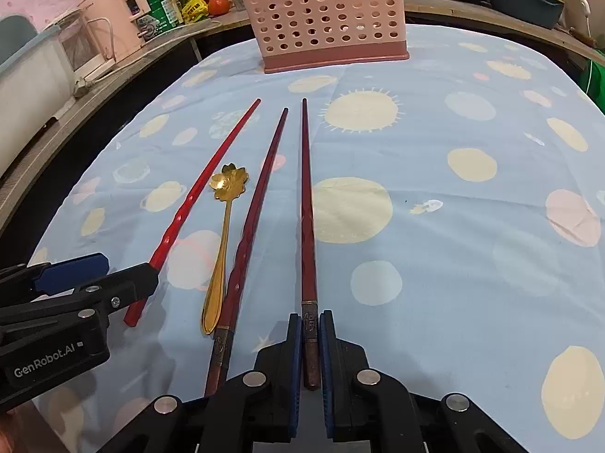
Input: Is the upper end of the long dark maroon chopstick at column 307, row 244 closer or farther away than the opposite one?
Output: Farther away
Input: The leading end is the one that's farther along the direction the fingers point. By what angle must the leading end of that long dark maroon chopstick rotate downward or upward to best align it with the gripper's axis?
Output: Turn it down by 40°
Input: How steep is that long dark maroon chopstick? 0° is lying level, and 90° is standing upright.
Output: 2°
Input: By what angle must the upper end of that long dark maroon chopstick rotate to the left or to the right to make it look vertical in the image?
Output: Turn it right by 2°
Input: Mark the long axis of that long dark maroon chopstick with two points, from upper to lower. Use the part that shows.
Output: column 304, row 98 and column 312, row 390
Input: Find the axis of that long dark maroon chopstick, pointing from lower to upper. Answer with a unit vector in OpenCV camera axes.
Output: (-0.01, -0.76, 0.65)
